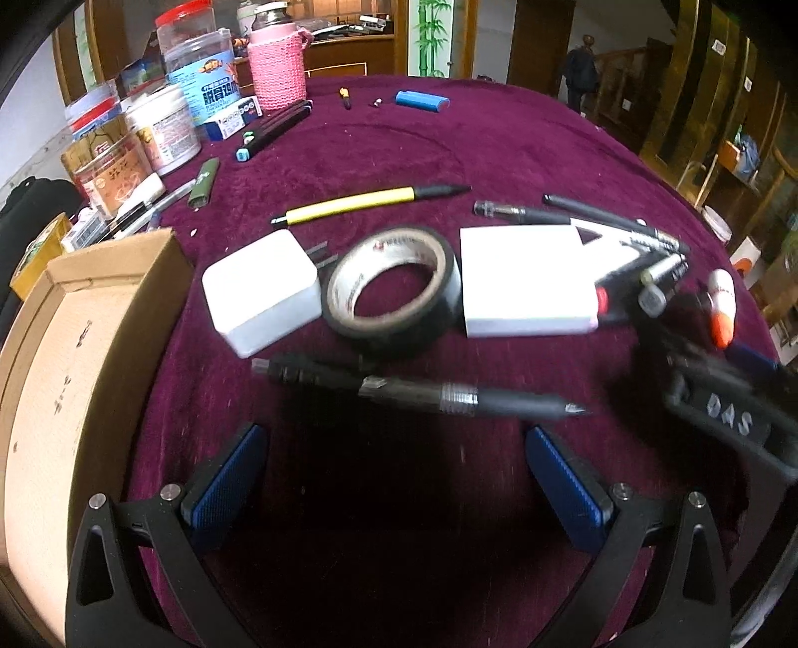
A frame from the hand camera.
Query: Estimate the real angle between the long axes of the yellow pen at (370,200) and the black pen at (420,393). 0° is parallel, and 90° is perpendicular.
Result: 29°.
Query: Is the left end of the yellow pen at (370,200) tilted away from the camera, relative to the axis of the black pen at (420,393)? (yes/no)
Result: No.
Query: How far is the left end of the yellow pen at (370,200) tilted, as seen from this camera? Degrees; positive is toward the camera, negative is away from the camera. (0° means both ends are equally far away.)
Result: 12
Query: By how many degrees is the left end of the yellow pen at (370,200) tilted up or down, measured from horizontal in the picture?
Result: Down by 10°.
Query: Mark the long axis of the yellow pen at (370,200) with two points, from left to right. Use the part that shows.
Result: (271,223) and (470,187)
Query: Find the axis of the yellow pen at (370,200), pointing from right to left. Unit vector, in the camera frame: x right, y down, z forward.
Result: (-0.95, 0.25, -0.19)
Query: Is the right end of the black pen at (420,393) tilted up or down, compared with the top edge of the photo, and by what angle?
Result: Down by 9°.
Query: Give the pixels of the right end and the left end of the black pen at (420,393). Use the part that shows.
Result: (590,413) and (251,361)
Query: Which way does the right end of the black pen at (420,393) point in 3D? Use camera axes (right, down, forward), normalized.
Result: (0.98, 0.14, -0.12)
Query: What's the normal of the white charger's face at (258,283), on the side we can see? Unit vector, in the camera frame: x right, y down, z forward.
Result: (0.03, -0.54, -0.84)
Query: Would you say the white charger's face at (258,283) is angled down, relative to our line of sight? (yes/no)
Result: No.
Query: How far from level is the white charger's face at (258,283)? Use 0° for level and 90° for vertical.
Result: 2°.
